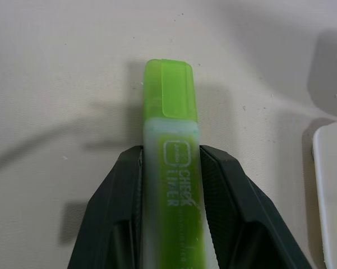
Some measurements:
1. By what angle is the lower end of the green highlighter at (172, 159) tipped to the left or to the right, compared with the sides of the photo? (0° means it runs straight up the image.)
to the right by 2°
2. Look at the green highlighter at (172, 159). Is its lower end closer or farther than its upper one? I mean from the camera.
closer
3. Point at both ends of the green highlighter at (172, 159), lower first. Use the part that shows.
(176, 268) and (169, 58)
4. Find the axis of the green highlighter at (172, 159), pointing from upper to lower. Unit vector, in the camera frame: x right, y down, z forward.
[0.03, 0.92, -0.40]
